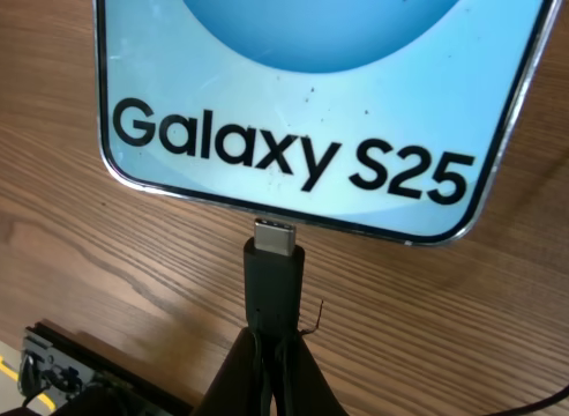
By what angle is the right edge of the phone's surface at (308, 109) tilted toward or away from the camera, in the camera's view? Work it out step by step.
Normal (right, down, forward): (-0.14, 0.28, -0.95)
Result: Toward the camera by 5°.
